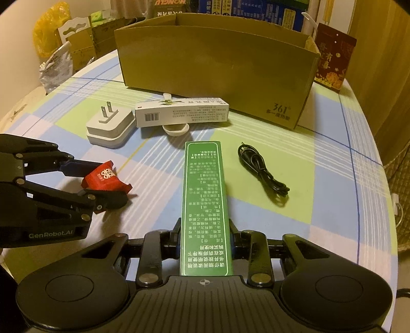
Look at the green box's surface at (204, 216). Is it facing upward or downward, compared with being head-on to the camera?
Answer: Up
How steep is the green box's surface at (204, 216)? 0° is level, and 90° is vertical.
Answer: 4°
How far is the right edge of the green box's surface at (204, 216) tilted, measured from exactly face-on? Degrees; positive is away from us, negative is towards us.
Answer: -1
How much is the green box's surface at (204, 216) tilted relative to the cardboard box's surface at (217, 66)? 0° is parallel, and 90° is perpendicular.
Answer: 88°
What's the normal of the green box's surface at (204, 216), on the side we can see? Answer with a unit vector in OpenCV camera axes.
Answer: [-0.01, -0.67, -0.74]
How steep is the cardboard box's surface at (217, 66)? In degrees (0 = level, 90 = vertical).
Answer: 89°
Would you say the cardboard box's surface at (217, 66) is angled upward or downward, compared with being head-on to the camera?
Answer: Down
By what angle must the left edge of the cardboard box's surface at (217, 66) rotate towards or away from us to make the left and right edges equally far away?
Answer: Turn it towards us by 22°
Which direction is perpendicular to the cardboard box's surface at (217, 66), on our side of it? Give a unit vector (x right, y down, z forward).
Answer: [-0.41, 0.71, -0.58]
